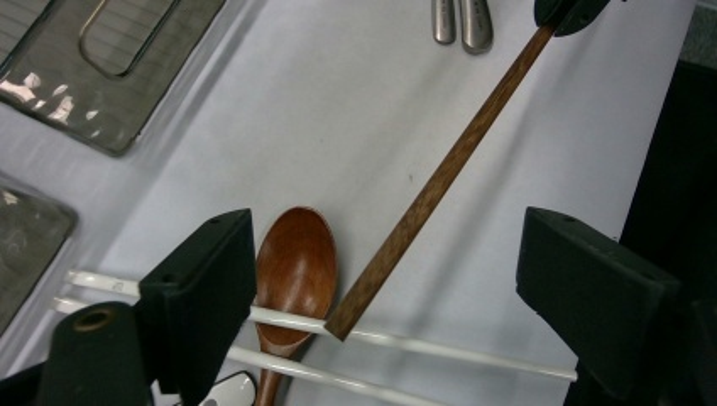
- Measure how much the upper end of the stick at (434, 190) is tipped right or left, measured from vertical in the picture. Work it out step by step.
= Ends: upper (549, 25); lower (332, 334)
Result: 35° right.
